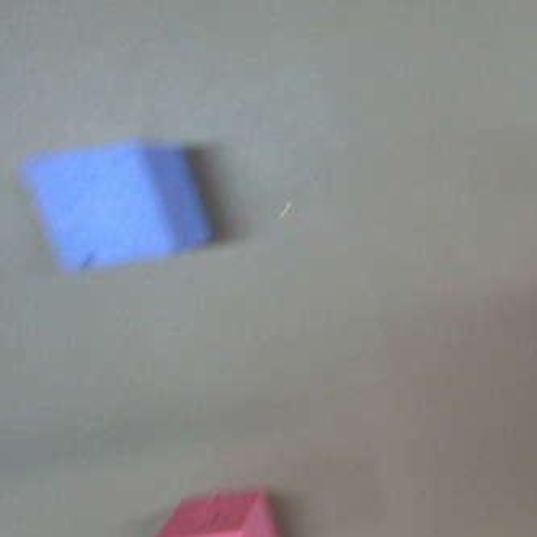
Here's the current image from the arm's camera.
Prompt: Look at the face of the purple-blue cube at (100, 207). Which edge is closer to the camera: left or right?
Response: the right edge

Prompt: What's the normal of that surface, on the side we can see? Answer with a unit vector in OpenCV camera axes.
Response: [-0.23, 0.18, -0.96]

